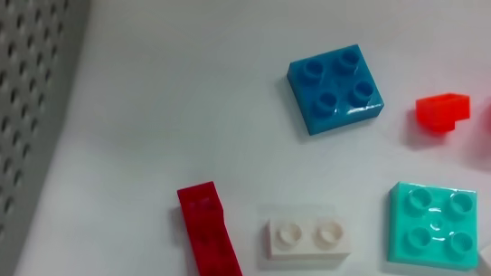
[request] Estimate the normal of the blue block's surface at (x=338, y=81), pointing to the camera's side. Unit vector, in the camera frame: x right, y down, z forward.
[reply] [0.07, -0.41, -0.91]
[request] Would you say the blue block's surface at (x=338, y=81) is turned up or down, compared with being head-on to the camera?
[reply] Up
